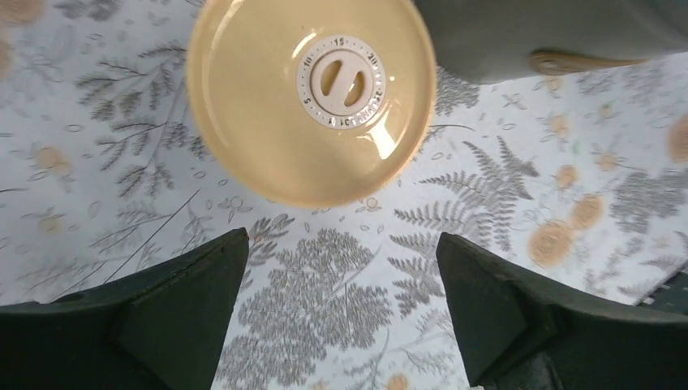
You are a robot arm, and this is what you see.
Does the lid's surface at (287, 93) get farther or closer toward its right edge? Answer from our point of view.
Farther.
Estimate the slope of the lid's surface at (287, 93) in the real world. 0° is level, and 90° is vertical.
9°.
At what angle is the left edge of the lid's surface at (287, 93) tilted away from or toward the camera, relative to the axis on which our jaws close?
18° toward the camera.
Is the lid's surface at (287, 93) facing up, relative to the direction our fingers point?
Yep.
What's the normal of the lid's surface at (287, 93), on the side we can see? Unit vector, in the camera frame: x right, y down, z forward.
x=0.30, y=0.27, z=-0.91
